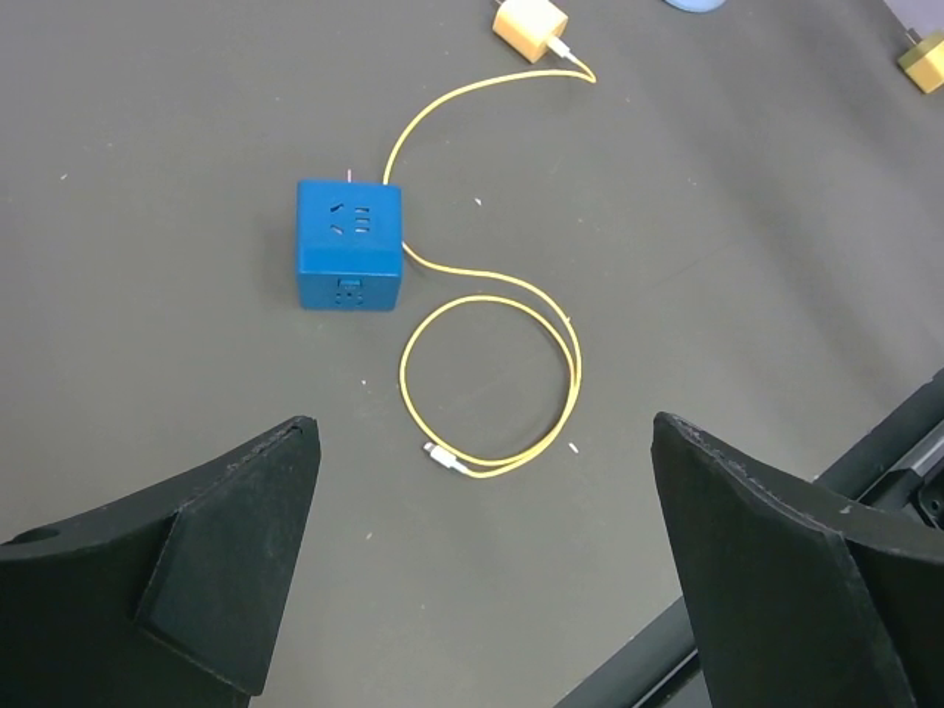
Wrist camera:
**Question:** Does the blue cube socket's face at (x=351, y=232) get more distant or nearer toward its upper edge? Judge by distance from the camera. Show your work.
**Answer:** Normal (right, down, forward): [0.20, -0.27, -0.94]
Result: More distant

